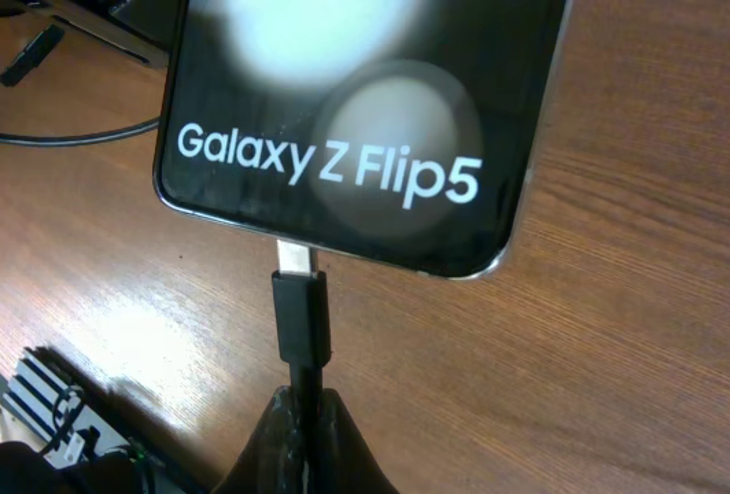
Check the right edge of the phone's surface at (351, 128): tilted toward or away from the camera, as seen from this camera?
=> Toward
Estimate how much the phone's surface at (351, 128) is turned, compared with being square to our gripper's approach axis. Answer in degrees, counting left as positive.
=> 27
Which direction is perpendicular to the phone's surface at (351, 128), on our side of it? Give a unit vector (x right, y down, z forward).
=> [-0.31, -0.01, -0.95]
